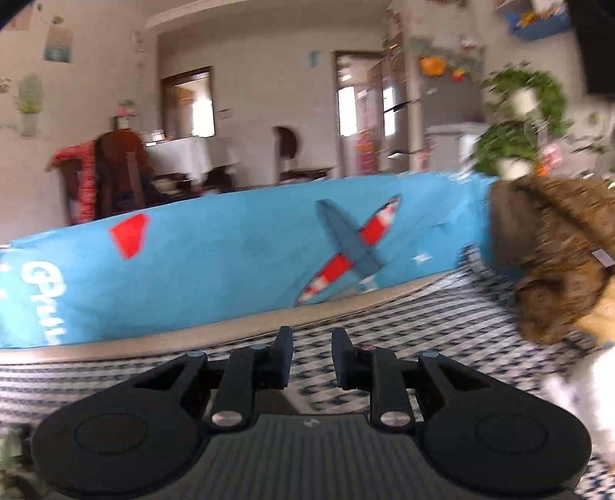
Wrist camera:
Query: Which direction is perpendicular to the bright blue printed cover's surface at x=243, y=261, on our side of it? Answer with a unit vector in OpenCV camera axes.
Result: (0.22, 0.00, -0.97)
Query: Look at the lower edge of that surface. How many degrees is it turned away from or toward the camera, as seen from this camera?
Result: Away by 2 degrees
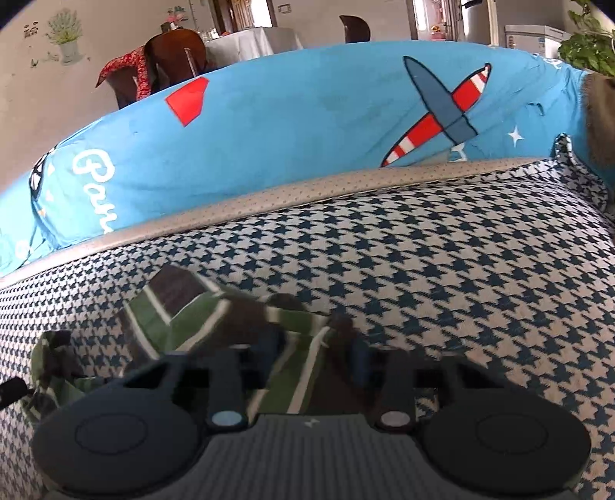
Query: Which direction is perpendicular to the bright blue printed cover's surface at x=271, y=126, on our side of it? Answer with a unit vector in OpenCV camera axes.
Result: (-0.02, 0.36, -0.93)
